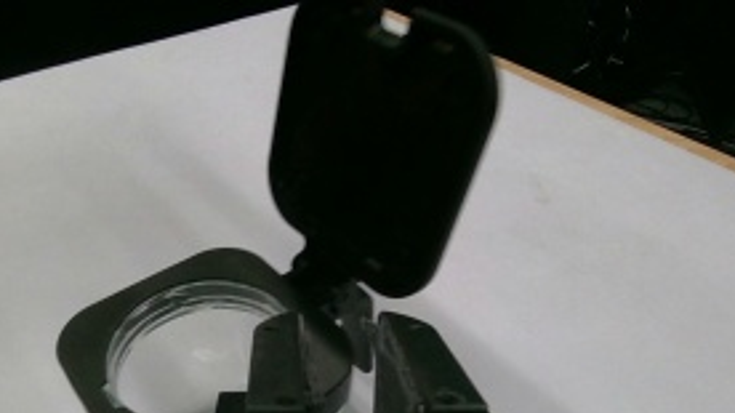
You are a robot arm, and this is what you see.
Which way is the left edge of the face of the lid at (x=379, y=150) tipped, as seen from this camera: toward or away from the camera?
Away
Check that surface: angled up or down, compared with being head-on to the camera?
Down
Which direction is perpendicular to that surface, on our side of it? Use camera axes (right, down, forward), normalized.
[-0.60, 0.22, -0.77]
